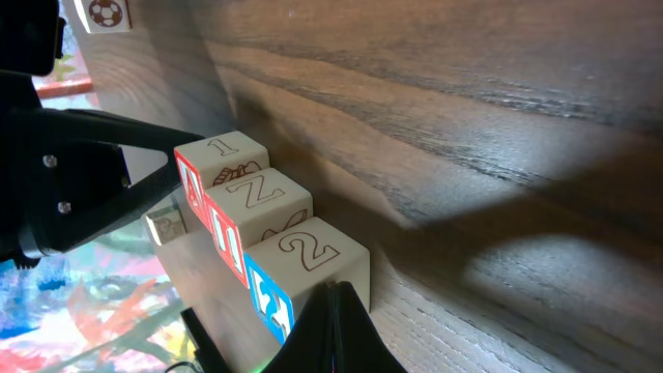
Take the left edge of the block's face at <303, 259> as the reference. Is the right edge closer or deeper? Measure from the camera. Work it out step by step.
Normal (right, down, forward): x=-0.07, y=-0.87, z=-0.49
Result: closer

